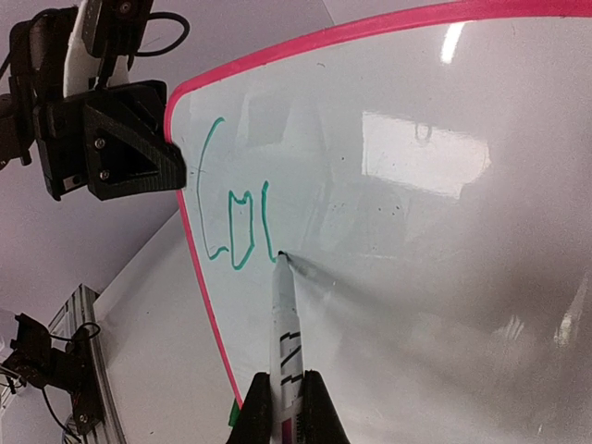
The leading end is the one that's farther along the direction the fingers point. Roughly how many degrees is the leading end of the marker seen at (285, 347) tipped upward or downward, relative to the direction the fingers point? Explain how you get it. Ends: upper (281, 252); lower (290, 443)
Axis, lower to upper (right, down, forward): (-0.07, -0.54, 0.84)
Fingers: (-0.02, -0.44, 0.90)
Result: up by 6 deg
